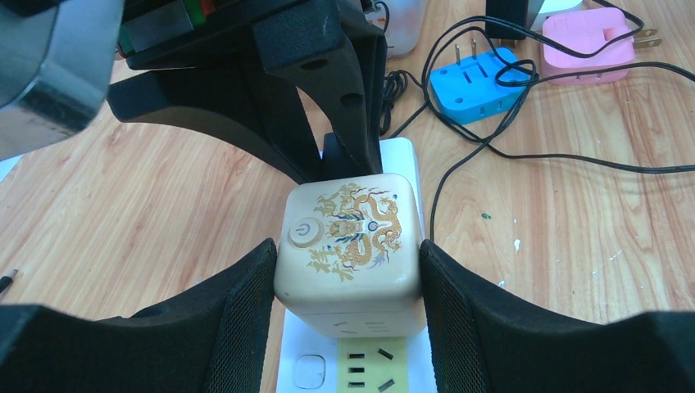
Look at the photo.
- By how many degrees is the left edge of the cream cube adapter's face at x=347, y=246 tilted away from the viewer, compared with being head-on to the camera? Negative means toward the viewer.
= 16
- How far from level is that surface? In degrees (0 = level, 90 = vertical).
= 4 degrees
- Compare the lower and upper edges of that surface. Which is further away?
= the upper edge
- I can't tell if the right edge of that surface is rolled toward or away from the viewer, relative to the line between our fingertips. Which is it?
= toward the viewer
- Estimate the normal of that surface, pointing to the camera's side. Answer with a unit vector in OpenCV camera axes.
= [-0.24, -0.57, -0.79]
